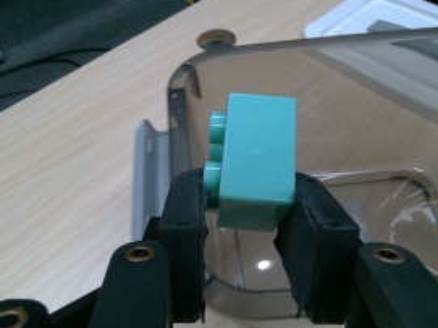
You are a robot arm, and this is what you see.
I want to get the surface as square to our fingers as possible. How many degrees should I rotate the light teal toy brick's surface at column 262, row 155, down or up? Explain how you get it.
Normal (right, down, forward): x=0.06, y=-0.43, z=-0.90
Fingers: x=-0.02, y=-0.25, z=0.97
Result: Turn it down by 40 degrees.

